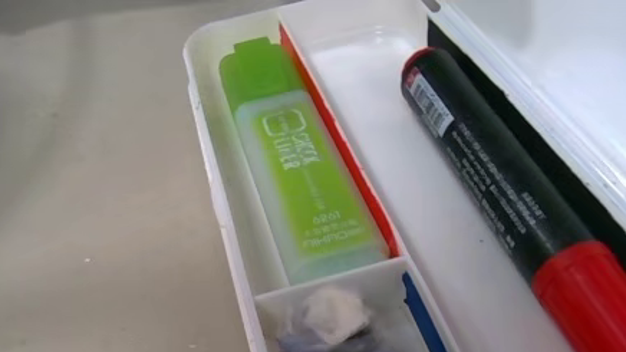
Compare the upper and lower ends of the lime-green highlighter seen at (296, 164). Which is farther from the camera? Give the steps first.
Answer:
Ends: upper (245, 39); lower (341, 277)
Axis, lower to upper (right, down, forward): (-0.26, -0.60, 0.76)
Result: the upper end
